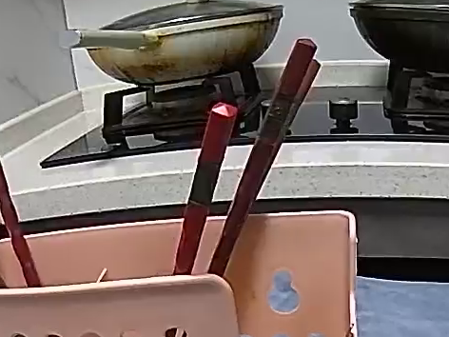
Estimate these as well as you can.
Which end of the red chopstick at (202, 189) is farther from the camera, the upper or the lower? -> the lower end
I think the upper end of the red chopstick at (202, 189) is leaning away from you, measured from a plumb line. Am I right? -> no
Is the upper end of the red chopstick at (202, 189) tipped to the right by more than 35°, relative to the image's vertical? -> no
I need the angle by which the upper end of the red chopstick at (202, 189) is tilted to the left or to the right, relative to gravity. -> 17° to the right
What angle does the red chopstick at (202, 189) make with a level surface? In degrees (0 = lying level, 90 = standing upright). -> 62°
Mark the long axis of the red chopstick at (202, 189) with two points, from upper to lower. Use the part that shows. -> (225, 103) and (182, 276)
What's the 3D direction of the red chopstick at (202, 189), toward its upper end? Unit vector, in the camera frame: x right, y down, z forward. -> x=0.21, y=-0.77, z=-0.61
